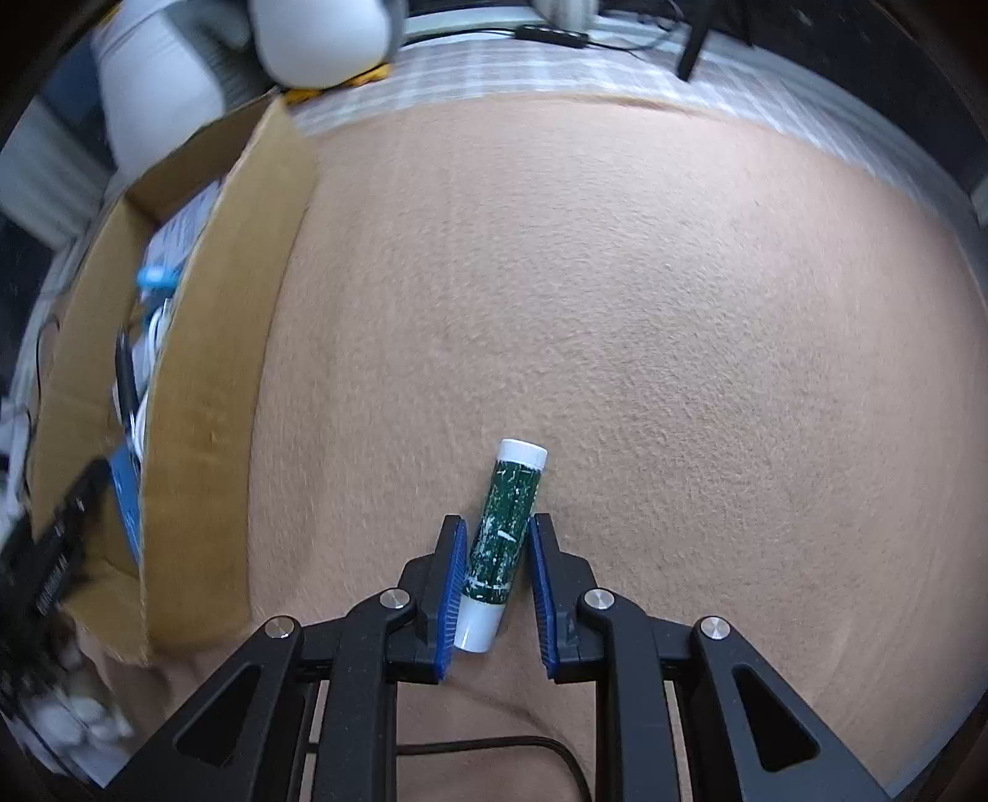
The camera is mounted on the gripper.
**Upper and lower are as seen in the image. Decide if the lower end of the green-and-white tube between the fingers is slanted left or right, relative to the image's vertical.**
Left.

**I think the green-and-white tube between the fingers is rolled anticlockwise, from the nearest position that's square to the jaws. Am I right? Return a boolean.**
False

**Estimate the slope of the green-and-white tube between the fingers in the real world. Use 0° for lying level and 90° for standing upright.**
1°.

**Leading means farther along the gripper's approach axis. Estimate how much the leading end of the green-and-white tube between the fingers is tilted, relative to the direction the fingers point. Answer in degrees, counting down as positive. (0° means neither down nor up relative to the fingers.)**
-65

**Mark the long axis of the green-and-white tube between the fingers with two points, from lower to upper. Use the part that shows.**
(470, 651) and (522, 441)

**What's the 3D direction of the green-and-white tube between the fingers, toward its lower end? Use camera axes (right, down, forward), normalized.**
[-0.24, 0.94, -0.24]

